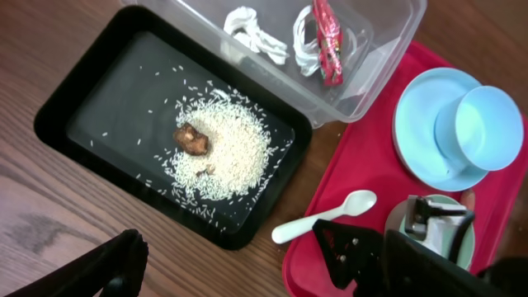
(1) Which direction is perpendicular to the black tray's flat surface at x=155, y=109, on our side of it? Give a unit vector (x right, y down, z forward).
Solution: x=0.18, y=-0.06, z=-0.98
